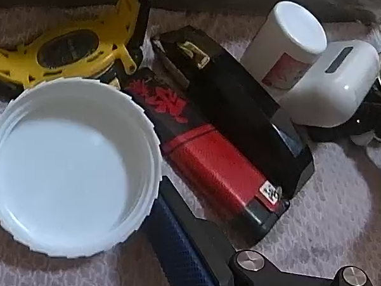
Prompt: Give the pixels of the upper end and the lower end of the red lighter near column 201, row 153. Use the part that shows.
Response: column 132, row 73 and column 266, row 234

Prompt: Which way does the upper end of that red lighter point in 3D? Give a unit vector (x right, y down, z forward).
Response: (-0.65, -0.74, 0.18)

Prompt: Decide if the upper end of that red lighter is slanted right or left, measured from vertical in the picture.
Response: Left

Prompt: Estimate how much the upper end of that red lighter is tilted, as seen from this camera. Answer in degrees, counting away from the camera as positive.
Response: 9

